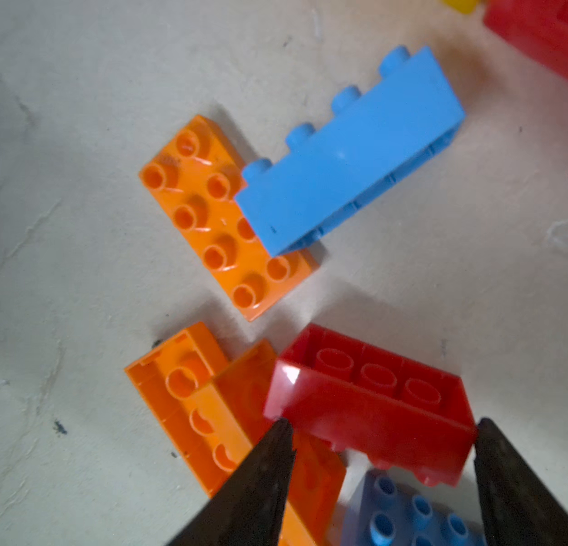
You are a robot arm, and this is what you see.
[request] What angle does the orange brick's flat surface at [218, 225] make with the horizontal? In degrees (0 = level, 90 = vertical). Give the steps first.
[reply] Normal (right, down, forward): [-0.36, 0.16, -0.92]
Up: [-0.38, 0.17, -0.91]
Result: 1 degree
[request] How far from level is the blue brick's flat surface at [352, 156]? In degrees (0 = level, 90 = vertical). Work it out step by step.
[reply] Normal (right, down, forward): [-0.37, 0.16, -0.92]
Up: [-0.38, 0.17, -0.91]
Result: 1 degree
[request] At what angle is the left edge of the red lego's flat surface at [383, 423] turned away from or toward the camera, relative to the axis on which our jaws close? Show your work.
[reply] Normal (right, down, forward): [-0.38, 0.14, -0.91]
Line between the fingertips: [0.95, 0.00, -0.30]
Result: Away by 5 degrees
